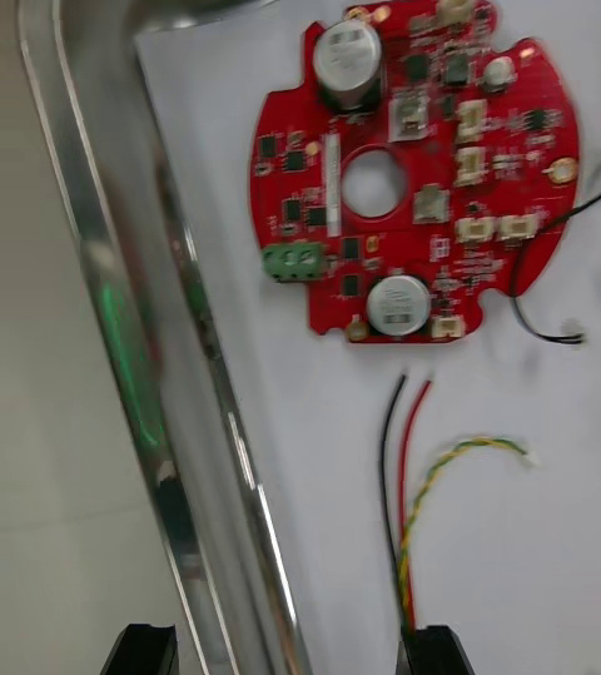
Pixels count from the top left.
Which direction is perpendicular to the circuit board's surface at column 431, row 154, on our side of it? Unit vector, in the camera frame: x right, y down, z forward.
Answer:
[-0.19, 0.08, -0.98]
